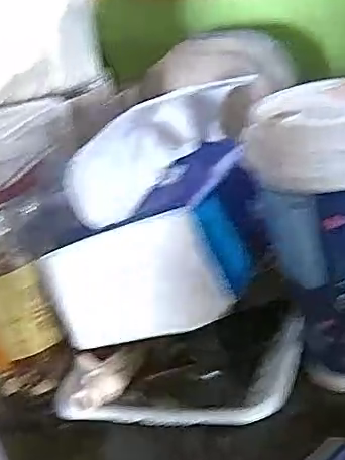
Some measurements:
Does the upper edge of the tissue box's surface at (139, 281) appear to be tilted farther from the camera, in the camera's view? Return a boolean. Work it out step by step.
Normal (right, down, forward): [-0.41, 0.34, -0.85]
Result: false

